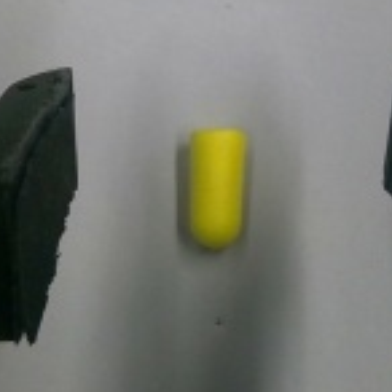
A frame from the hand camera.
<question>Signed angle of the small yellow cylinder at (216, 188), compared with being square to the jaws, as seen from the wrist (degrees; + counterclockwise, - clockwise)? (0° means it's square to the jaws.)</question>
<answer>-1</answer>
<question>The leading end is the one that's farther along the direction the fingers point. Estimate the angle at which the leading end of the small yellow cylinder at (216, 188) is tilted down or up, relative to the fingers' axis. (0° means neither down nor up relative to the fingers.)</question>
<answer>60 deg up.</answer>
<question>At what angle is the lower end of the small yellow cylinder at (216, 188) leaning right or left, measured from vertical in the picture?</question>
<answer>0 deg.</answer>
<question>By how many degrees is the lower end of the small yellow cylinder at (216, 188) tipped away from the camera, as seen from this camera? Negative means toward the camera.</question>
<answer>-2</answer>
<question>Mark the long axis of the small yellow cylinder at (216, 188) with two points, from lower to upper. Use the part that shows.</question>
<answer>(216, 248) and (216, 129)</answer>
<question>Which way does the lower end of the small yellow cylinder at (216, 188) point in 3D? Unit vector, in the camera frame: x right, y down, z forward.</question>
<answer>[-0.01, 1.00, -0.02]</answer>
